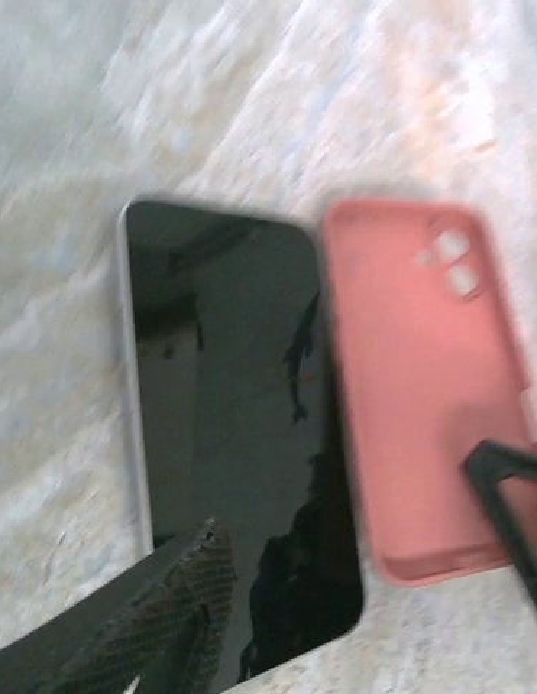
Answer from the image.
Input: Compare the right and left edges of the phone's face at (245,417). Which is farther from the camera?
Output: Right
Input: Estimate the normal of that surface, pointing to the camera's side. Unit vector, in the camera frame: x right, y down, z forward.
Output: x=0.50, y=-0.21, z=-0.84
